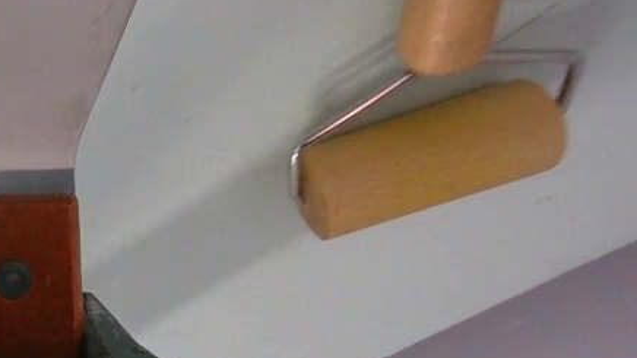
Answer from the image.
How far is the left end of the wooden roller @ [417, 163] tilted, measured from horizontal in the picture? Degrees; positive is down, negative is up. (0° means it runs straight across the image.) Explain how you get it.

Ends: left [298, 201]; right [562, 115]
Result: 18

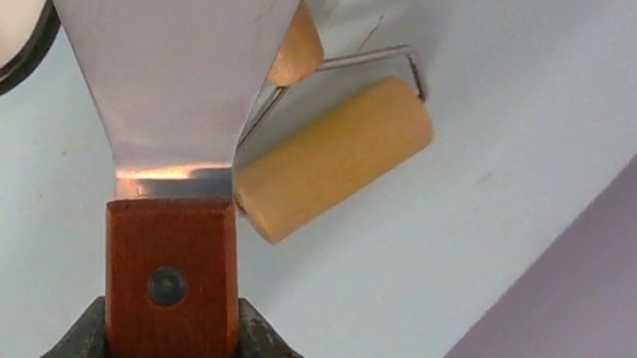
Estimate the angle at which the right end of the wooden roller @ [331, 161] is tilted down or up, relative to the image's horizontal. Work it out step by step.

Ends: right [420, 100]; left [248, 218]
Result: Up by 34 degrees.

